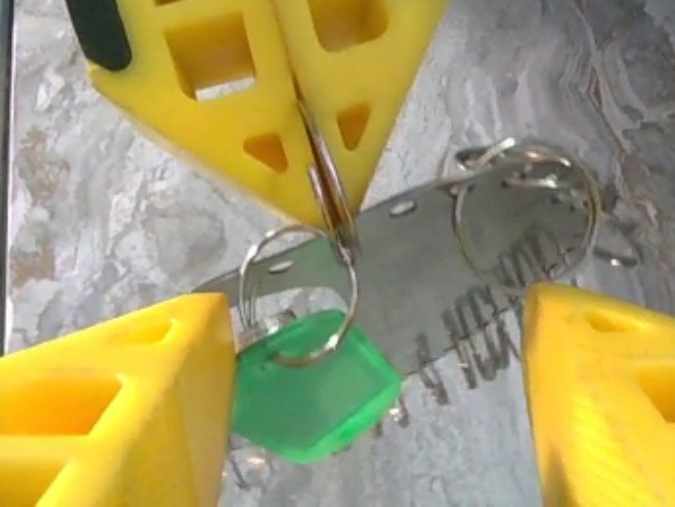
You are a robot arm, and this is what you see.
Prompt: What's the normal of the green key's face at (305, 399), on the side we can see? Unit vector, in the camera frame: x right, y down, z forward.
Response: (0.09, 0.23, -0.97)

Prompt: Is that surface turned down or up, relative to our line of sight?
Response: Down.

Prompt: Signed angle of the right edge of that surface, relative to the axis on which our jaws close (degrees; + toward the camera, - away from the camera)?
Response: -8

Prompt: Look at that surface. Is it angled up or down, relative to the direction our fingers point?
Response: Up.

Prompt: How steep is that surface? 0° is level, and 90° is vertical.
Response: 35 degrees.

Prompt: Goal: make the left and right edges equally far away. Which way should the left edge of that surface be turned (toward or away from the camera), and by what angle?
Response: Turn it 3 degrees away from the camera.

